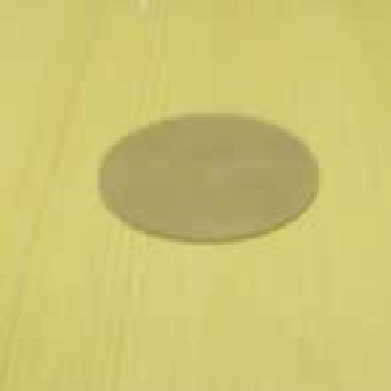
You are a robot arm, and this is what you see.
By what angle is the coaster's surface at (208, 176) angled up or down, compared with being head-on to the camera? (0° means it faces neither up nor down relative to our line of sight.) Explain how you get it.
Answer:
Normal (right, down, forward): [-0.04, -0.77, -0.64]
Result: 52 deg up
